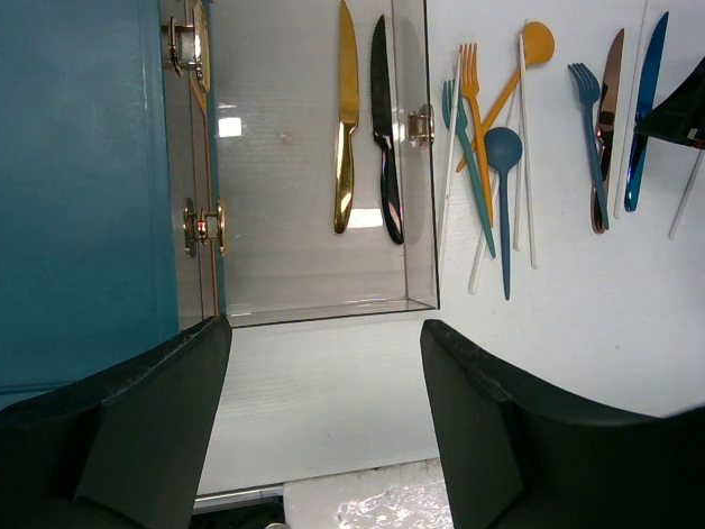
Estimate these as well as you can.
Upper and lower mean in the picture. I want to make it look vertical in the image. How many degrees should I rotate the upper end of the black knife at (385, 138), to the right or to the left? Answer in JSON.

{"turn": "right", "degrees": 5}

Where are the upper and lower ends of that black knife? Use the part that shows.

(373, 17) and (394, 244)

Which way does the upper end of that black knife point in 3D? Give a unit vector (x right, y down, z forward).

x=-0.10, y=-0.99, z=-0.06

